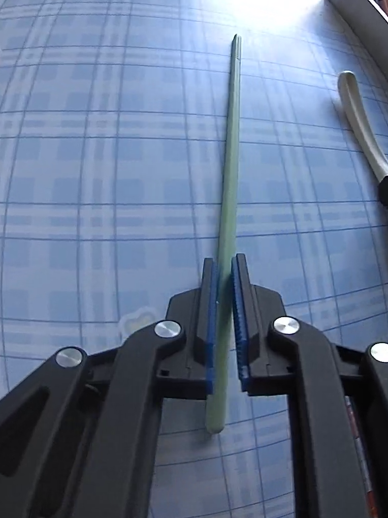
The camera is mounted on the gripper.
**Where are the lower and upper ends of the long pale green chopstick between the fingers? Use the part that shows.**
(217,433) and (235,34)

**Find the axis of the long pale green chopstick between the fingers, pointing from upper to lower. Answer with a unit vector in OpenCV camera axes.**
x=-0.08, y=0.96, z=-0.27

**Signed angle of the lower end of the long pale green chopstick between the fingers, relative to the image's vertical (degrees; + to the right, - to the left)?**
-3

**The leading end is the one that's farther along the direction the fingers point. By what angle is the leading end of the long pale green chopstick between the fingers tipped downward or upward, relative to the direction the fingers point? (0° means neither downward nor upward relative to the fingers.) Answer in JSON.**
{"direction": "up", "degrees": 46}

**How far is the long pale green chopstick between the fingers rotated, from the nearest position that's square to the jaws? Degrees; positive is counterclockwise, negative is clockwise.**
-4

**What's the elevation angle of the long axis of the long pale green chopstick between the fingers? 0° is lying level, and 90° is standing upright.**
4°

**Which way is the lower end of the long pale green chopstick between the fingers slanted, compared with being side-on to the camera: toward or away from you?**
toward

